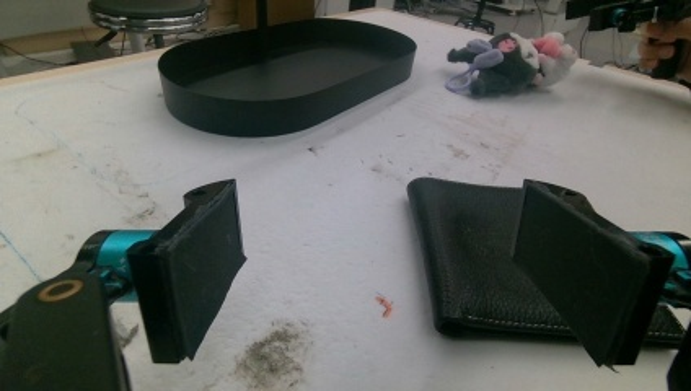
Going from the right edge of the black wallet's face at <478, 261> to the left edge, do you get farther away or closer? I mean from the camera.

closer

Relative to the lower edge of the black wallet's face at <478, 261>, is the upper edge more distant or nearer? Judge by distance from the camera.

more distant

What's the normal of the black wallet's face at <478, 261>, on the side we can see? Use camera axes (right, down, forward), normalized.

x=0.13, y=-0.77, z=-0.63

